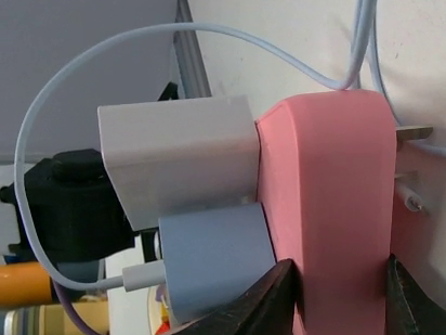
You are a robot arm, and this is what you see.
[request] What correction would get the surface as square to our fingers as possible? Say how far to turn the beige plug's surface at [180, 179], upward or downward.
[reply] turn it 9 degrees upward
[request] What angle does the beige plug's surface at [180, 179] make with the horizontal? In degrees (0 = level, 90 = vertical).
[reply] 90 degrees
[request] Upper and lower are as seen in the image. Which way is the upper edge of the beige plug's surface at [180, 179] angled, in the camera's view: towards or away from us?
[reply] towards us
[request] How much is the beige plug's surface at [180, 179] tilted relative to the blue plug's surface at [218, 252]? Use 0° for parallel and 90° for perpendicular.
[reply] 84 degrees
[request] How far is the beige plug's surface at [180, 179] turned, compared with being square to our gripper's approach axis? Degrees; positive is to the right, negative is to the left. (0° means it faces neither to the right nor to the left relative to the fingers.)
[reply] 20
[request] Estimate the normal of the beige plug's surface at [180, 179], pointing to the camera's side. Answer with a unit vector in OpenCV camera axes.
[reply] (0.16, 0.74, -0.65)
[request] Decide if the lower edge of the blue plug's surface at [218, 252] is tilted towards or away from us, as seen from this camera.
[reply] towards us
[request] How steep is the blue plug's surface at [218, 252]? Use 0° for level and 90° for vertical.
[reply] 72 degrees
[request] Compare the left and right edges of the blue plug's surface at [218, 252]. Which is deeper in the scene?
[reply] the left edge
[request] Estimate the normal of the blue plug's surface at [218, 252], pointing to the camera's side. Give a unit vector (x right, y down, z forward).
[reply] (-0.15, -0.55, -0.83)
